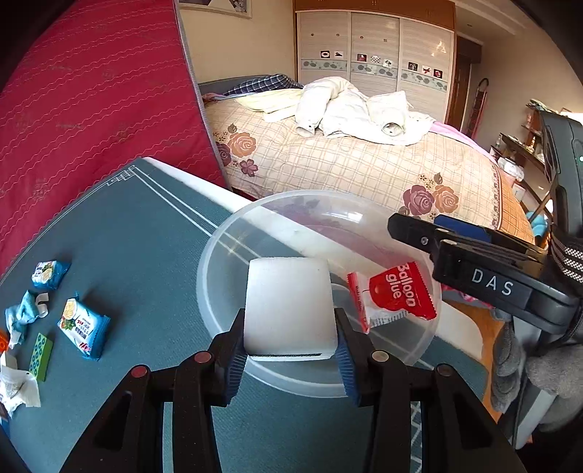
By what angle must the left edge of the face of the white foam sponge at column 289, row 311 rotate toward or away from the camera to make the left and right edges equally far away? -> turn it away from the camera by 3°
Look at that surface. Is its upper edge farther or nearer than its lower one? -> farther
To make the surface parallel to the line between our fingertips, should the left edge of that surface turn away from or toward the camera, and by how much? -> turn it away from the camera by 2°
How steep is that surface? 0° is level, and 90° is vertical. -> 7°
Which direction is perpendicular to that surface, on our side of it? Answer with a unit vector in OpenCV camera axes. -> x=0.05, y=-0.63, z=-0.78
